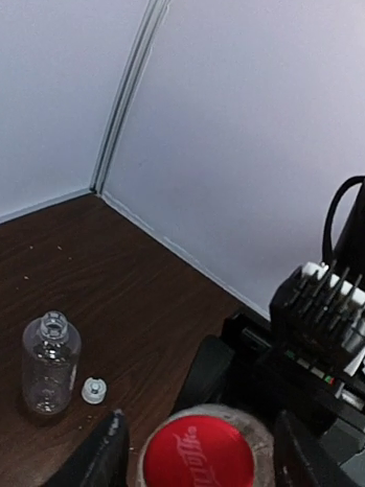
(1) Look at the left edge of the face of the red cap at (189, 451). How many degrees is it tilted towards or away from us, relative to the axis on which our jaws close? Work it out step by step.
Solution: Normal (right, down, forward): [-0.16, -0.52, -0.84]
Line between the fingertips: [1.00, 0.00, -0.05]
Result: Away by 7°
